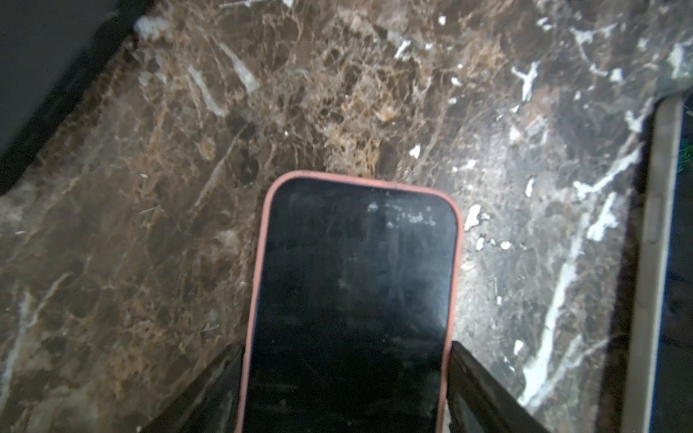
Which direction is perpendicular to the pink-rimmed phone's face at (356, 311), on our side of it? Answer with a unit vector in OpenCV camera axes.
[0.02, 0.00, -1.00]
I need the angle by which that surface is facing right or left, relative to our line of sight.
right by 3 degrees
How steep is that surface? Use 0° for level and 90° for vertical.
1 degree
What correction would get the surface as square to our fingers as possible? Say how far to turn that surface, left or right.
turn it right by 1 degree
